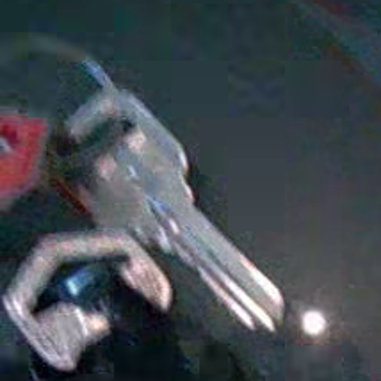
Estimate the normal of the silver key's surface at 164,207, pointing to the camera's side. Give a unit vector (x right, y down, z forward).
x=-0.27, y=-0.38, z=-0.89
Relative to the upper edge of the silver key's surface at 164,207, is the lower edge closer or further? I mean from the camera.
closer
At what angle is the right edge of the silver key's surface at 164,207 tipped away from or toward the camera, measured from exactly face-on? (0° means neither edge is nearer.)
19 degrees toward the camera
